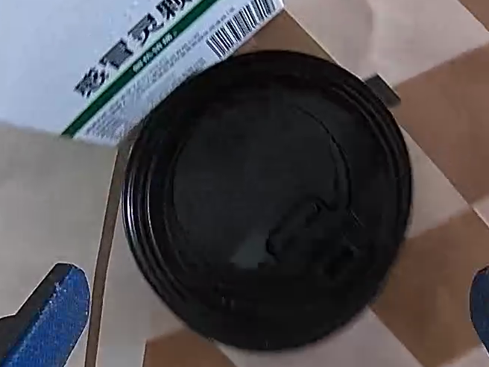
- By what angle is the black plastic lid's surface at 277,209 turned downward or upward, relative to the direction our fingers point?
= Up by 21°
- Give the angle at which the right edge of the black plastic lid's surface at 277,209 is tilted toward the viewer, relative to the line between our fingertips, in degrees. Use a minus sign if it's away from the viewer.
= 8
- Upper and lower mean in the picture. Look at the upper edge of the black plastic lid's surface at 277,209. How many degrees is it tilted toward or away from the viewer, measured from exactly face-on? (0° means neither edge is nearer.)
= Toward by 3°
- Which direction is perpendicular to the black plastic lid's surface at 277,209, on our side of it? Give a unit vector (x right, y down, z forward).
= (-0.21, 0.00, -0.98)
